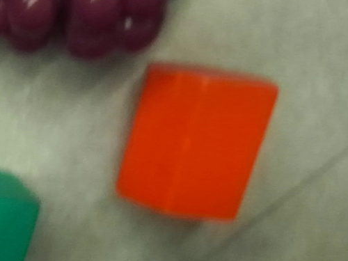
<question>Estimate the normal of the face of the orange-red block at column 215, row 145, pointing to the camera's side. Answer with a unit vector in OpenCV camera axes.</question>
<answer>[0.37, 0.23, -0.90]</answer>
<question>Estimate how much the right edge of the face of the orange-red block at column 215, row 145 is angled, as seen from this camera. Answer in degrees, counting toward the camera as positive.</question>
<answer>-25</answer>
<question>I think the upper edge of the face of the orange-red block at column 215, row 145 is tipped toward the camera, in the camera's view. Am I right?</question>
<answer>yes</answer>
